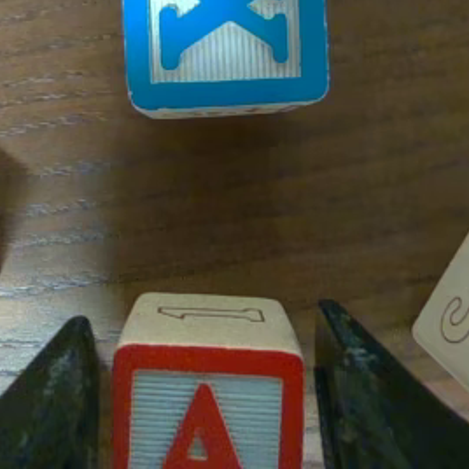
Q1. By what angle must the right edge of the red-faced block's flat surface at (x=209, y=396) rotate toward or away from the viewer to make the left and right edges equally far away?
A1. Turn it 2 degrees toward the viewer

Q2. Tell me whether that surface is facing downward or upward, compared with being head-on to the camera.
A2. Down

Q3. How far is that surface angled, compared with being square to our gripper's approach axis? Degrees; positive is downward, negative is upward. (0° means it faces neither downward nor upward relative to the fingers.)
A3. -26

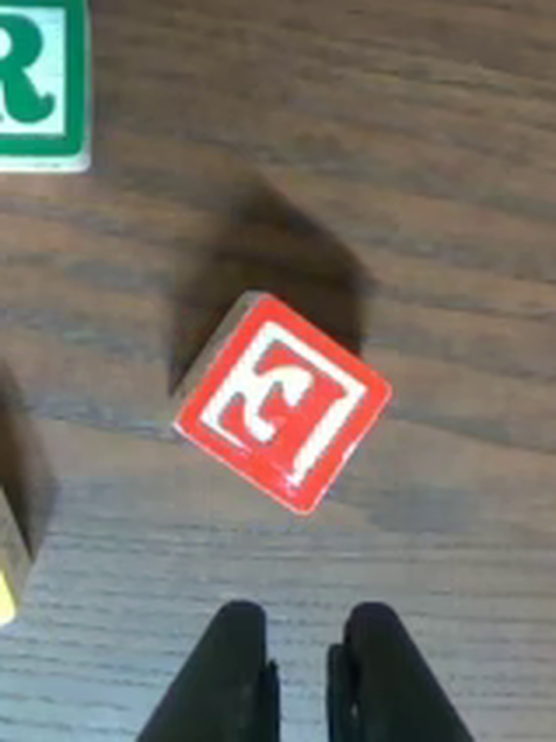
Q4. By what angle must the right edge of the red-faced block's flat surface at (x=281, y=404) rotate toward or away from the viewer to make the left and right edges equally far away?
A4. Turn it 6 degrees toward the viewer

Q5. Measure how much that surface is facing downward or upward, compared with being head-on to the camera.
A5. 7 degrees down

